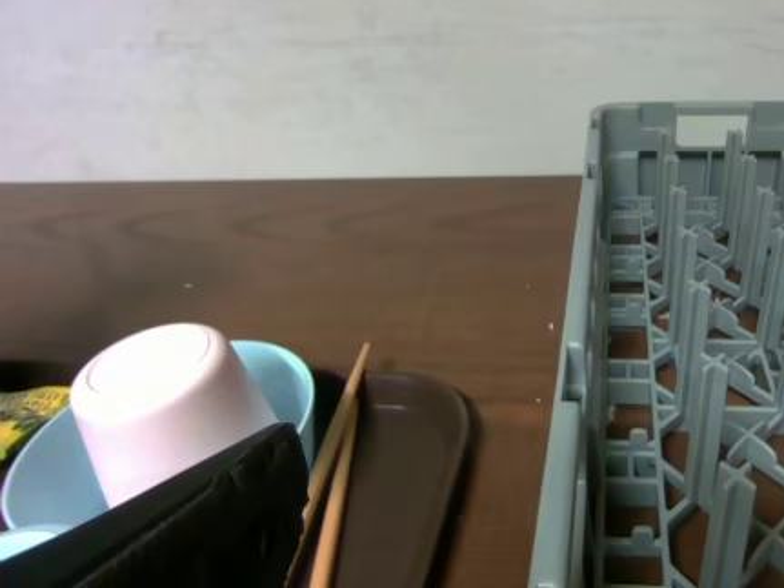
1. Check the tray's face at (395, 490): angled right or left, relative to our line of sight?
Left
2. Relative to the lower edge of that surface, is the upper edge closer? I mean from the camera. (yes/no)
No
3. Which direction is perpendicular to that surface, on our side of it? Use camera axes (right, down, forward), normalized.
x=-0.18, y=-0.82, z=-0.54
